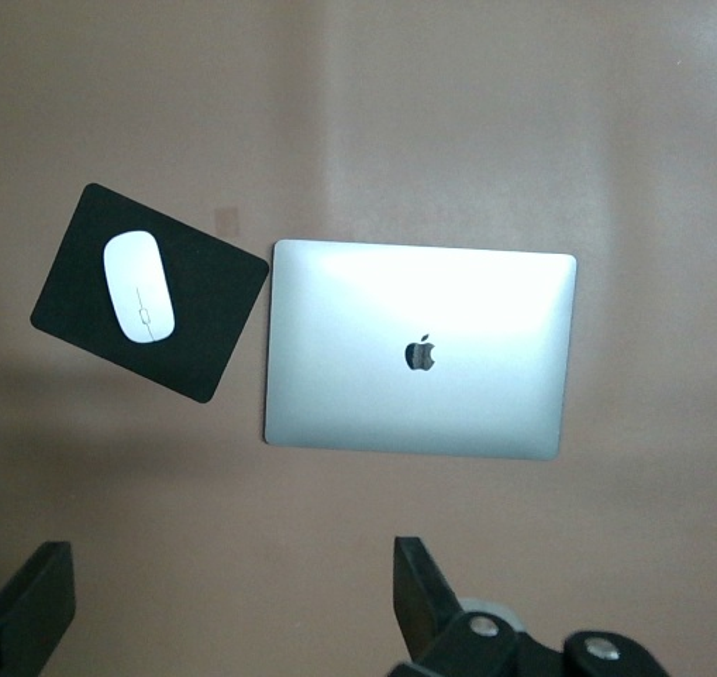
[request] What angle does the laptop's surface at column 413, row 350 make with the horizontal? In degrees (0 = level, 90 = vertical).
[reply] 0 degrees
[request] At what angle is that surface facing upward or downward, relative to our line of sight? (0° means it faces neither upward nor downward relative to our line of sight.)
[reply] Down by 6 degrees
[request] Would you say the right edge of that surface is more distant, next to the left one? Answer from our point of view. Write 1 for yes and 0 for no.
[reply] 1
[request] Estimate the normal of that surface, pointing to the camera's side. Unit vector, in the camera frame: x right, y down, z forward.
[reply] x=0.13, y=0.08, z=-0.99
